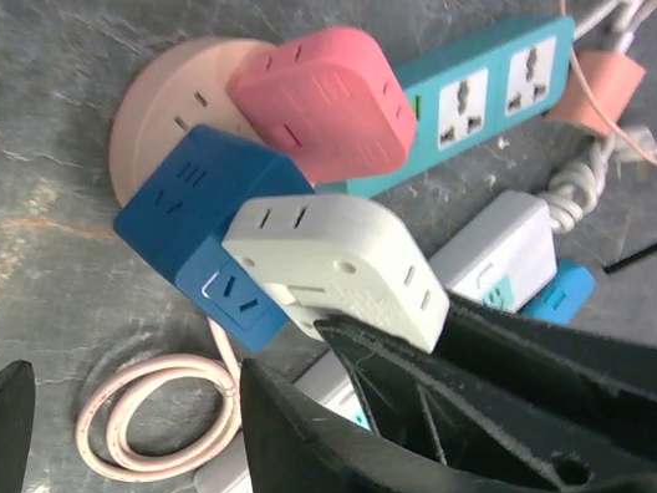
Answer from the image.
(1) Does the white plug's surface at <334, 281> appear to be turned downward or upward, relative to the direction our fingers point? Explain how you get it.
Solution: Normal (right, down, forward): (-0.36, 0.79, -0.50)
Fingers: (-0.23, -0.71, 0.67)
Result: Downward
